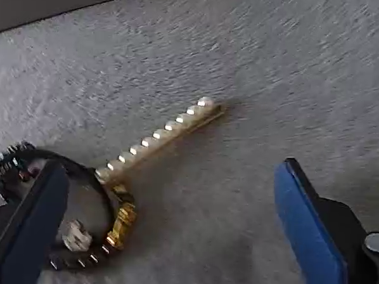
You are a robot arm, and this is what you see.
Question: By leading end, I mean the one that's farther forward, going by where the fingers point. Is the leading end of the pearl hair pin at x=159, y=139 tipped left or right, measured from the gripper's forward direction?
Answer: right

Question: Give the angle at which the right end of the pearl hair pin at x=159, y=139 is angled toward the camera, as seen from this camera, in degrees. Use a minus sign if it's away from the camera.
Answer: -1

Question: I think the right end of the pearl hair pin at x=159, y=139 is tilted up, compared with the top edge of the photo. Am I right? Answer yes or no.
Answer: yes

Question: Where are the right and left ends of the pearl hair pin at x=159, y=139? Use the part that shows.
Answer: x=219, y=99 and x=98, y=178

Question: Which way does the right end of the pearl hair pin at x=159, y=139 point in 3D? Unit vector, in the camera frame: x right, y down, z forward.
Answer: x=0.83, y=-0.55, z=0.07

